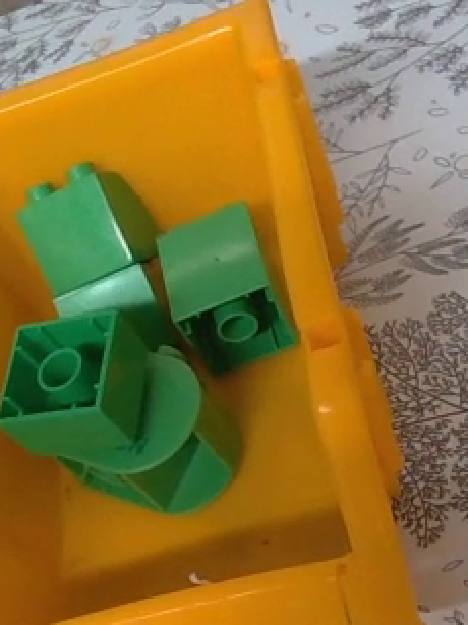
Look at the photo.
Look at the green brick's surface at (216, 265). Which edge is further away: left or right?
the left edge
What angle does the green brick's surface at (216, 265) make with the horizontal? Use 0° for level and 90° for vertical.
2°
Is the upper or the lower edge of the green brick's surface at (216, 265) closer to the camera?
the lower edge
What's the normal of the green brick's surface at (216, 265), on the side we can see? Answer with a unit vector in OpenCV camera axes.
[-0.31, -0.60, -0.74]
